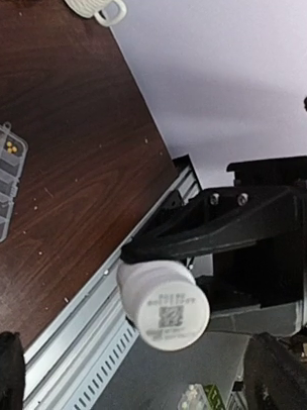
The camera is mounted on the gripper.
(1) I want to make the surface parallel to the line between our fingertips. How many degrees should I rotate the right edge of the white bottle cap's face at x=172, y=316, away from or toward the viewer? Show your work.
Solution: Normal (right, down, forward): x=0.18, y=0.06, z=-0.98
Line between the fingertips: x=1.00, y=0.00, z=0.05
Result: Turn it 7° toward the viewer
